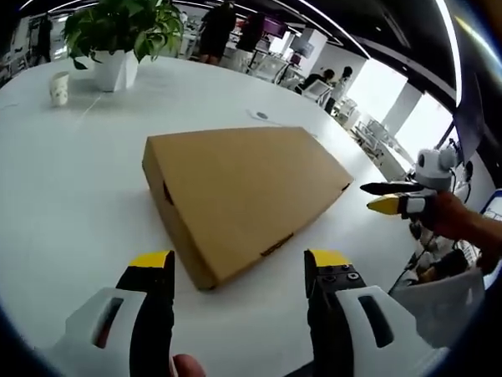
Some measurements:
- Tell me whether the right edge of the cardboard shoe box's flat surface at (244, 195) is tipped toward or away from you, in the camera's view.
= Away.
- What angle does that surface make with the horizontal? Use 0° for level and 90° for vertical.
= 1 degree.
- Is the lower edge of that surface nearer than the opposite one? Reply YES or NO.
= YES
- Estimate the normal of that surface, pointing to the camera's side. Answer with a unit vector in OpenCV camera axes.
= x=0.38, y=-0.60, z=-0.70
